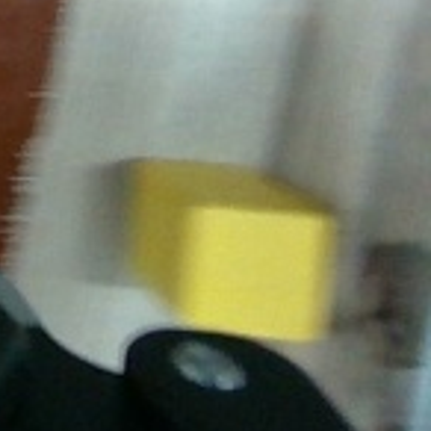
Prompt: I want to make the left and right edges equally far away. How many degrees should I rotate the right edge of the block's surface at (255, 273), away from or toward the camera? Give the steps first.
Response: Normal (right, down, forward): x=0.35, y=0.29, z=-0.89
Result: Turn it 23 degrees toward the camera

